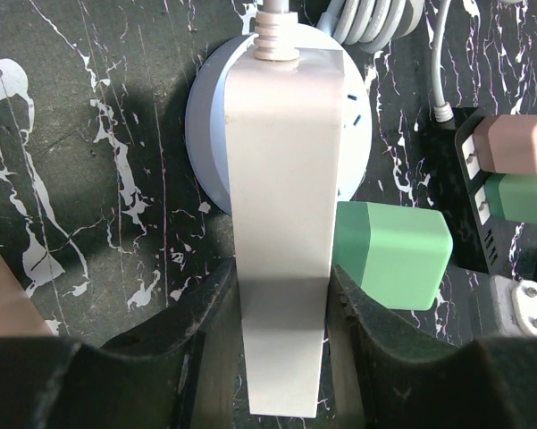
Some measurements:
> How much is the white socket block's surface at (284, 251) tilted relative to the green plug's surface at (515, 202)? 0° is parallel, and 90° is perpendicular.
48°
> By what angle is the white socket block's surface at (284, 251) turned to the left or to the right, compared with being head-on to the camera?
2° left
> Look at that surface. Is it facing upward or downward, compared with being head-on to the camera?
down
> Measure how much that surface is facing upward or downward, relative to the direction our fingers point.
15° up
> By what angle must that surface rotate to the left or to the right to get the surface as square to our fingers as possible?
turn it 1° right
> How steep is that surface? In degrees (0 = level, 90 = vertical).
44°
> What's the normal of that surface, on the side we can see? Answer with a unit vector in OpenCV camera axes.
(-0.07, 0.57, -0.82)
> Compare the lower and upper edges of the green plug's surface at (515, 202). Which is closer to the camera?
upper
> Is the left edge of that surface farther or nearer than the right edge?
farther
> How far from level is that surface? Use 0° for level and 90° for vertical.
88°
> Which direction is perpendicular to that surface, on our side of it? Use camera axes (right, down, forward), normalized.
(-0.72, 0.61, -0.33)
